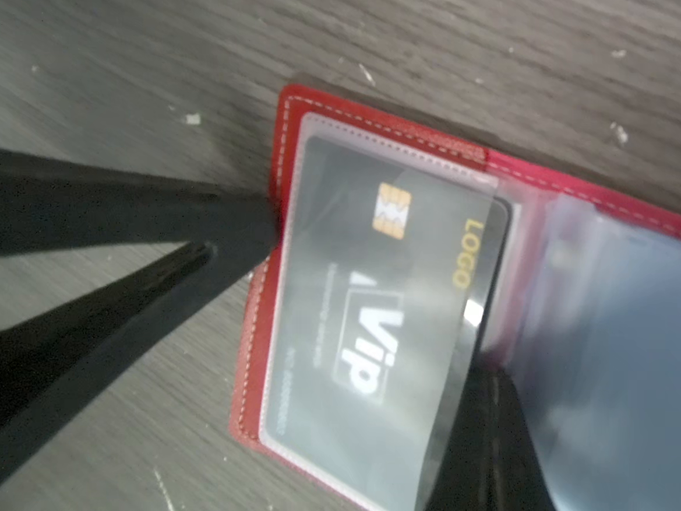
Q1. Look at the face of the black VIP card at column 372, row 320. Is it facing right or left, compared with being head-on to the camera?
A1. Left

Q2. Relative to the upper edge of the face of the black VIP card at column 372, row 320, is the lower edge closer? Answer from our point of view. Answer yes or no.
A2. No

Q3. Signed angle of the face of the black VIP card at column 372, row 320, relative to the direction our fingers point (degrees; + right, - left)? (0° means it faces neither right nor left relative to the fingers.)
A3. -18

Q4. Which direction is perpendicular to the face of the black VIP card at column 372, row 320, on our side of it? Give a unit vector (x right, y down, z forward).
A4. x=-0.60, y=0.29, z=-0.75

